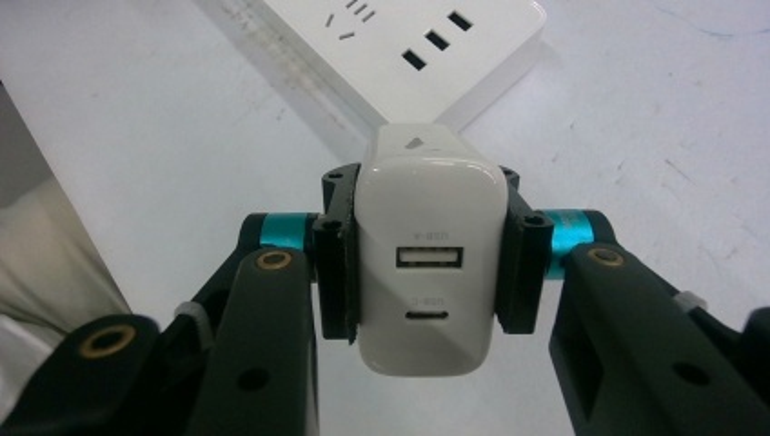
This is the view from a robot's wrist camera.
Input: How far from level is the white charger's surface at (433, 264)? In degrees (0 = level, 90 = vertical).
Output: 35 degrees
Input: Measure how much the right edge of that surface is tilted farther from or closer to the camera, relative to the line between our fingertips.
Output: 1 degree closer to the camera
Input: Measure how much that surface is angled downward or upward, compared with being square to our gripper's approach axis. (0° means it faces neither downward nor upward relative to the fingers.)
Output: 0 degrees
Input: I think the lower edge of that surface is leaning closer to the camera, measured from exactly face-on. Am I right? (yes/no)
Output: No
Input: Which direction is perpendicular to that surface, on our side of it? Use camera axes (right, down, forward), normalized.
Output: x=-0.01, y=0.31, z=-0.95
